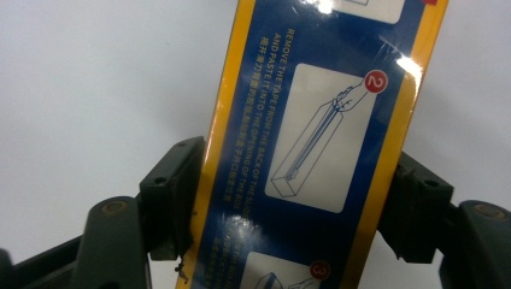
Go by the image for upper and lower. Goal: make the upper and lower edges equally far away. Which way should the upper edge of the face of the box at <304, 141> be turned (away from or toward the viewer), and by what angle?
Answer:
turn it 7° away from the viewer
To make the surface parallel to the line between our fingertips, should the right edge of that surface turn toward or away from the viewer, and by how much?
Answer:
turn it 4° away from the viewer
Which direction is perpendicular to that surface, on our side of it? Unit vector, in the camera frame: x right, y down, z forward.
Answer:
[-0.07, 0.12, -0.99]
